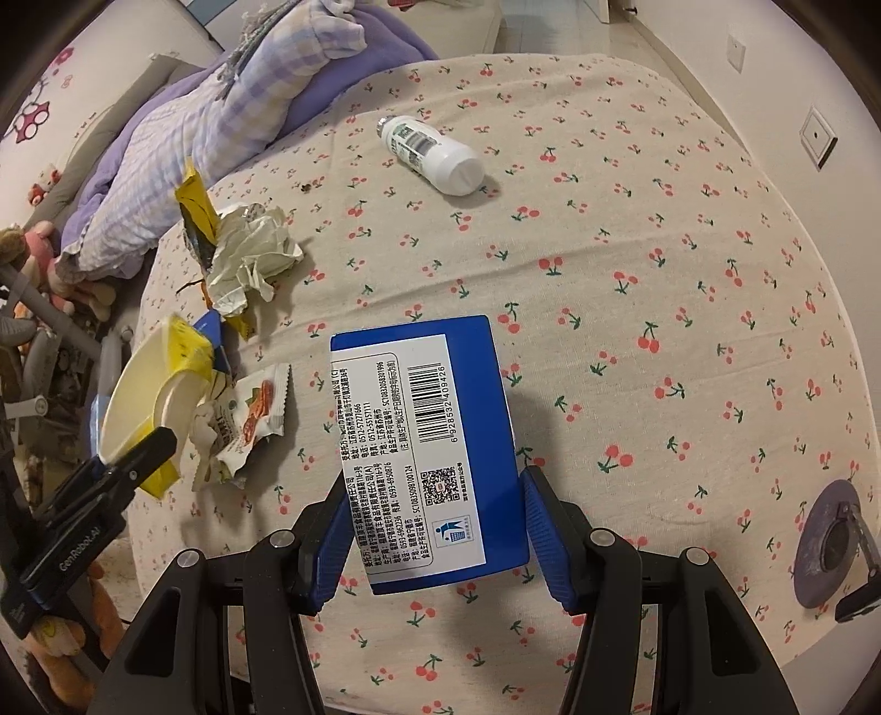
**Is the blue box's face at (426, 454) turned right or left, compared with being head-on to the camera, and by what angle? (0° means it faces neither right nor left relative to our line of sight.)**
4 degrees right.

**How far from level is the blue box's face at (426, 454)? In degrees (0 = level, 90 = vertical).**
23 degrees.

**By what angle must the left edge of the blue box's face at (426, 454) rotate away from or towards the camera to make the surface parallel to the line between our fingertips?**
Turn it 7 degrees away from the camera.

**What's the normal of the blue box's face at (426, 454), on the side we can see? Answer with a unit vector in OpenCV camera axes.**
x=0.11, y=-0.25, z=-0.96

